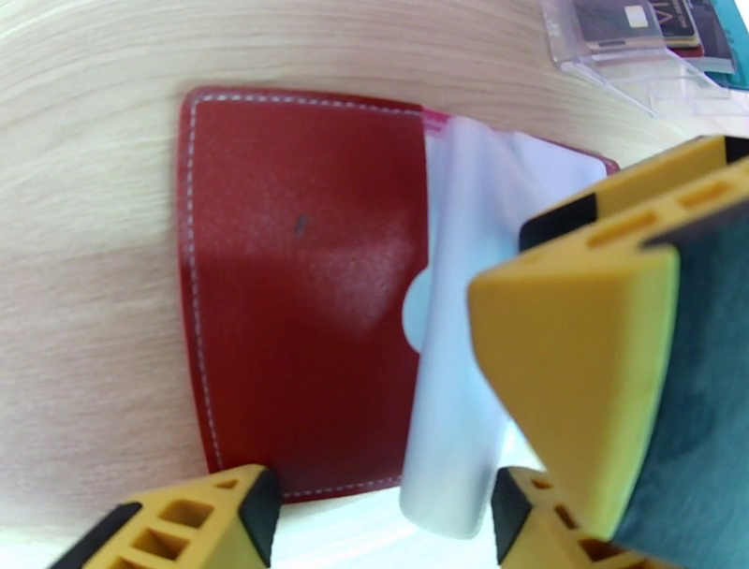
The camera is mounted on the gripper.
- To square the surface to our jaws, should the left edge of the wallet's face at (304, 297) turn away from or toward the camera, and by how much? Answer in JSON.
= {"turn": "away", "degrees": 20}
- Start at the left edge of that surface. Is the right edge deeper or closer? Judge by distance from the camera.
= deeper
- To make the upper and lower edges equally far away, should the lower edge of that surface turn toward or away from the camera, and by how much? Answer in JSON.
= {"turn": "toward", "degrees": 8}
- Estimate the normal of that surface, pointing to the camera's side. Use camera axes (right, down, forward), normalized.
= [0.34, 0.11, -0.93]
